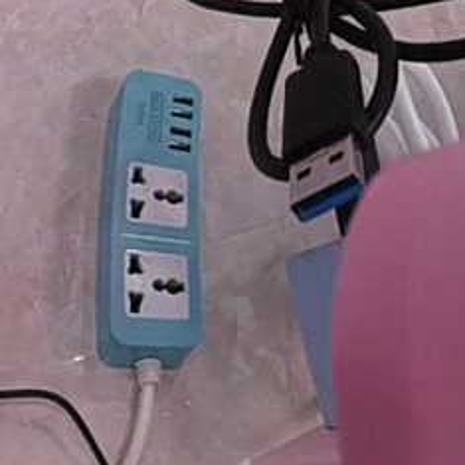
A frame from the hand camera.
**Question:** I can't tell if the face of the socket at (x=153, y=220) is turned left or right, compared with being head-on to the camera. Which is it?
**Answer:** right

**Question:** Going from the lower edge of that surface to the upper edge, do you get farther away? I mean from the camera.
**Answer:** yes

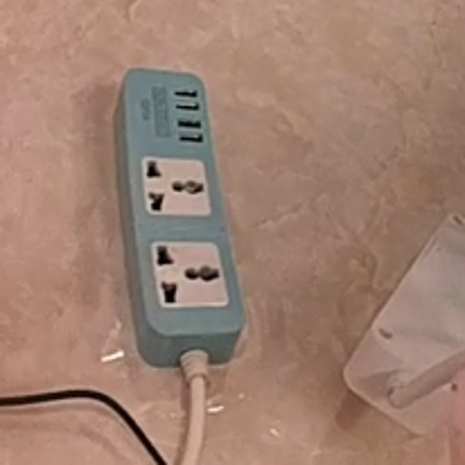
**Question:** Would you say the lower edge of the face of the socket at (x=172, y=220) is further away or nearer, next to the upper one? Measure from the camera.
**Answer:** nearer

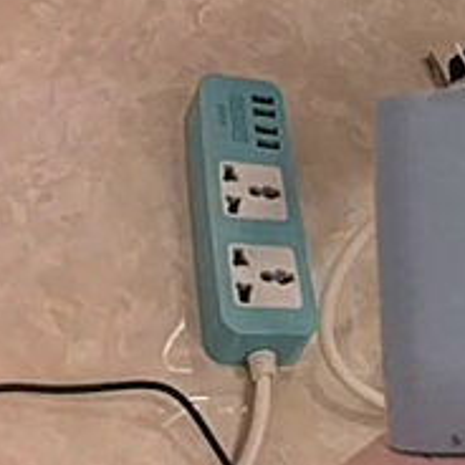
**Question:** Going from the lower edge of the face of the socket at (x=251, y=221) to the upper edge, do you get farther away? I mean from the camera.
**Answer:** yes

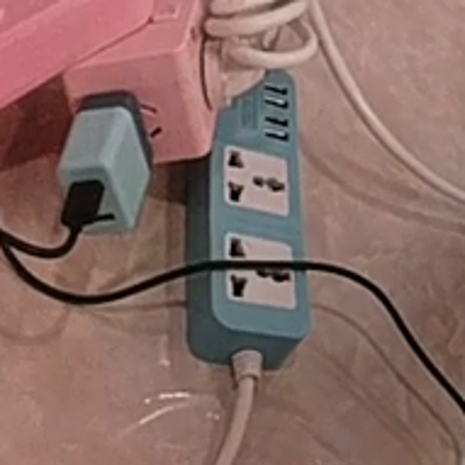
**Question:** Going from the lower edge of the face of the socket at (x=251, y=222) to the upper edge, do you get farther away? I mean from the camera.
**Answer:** yes

